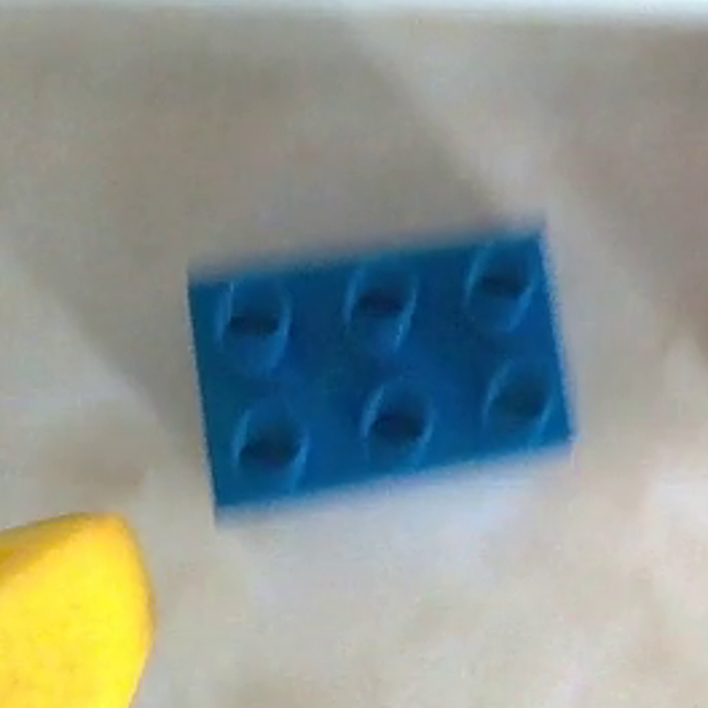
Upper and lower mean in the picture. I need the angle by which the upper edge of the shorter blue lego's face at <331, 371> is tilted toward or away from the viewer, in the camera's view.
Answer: 0°
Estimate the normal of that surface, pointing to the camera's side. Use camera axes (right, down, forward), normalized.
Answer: [-0.02, -0.01, -1.00]
